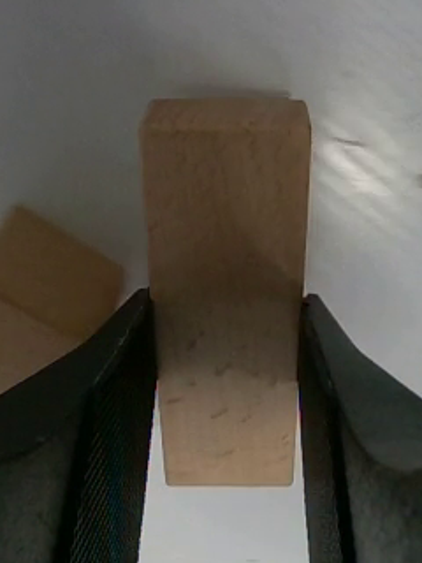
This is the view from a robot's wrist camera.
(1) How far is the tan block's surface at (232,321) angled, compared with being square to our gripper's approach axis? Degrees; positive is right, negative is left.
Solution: 4
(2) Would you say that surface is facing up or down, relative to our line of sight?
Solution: down
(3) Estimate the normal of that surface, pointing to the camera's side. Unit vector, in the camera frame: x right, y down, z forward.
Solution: [-0.01, 0.50, -0.86]
